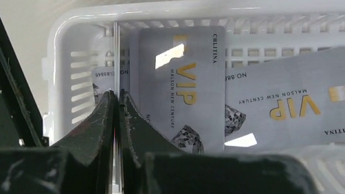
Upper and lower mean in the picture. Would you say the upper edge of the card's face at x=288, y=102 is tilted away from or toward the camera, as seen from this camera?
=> toward
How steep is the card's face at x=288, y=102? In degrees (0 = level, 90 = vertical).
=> 3°
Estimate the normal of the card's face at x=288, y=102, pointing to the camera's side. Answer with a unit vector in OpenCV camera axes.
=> (-0.04, 0.17, -0.98)
